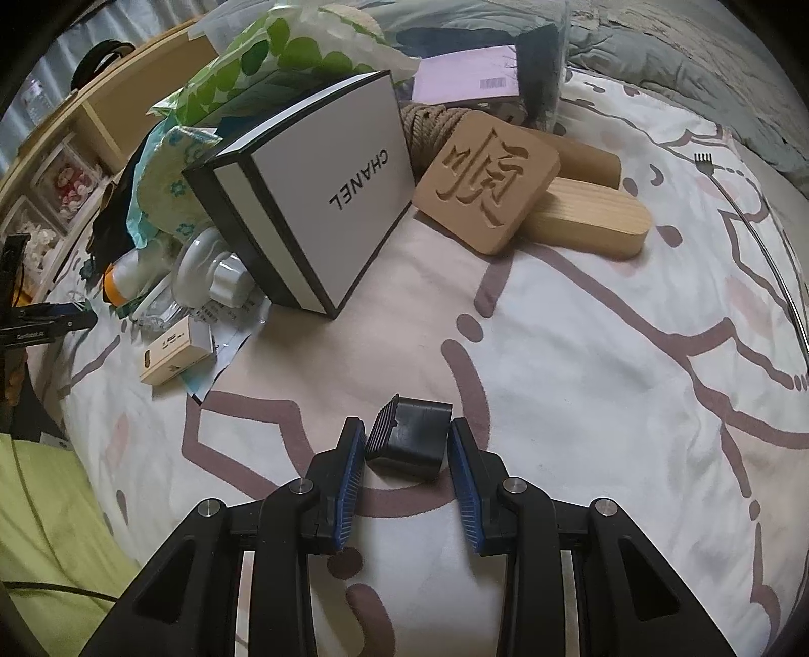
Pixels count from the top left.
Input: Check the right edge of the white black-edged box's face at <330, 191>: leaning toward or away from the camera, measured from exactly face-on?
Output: away
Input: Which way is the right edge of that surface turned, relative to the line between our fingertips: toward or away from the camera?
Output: away
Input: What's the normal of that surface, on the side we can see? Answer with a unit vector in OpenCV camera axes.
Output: x=0.89, y=0.23, z=-0.39
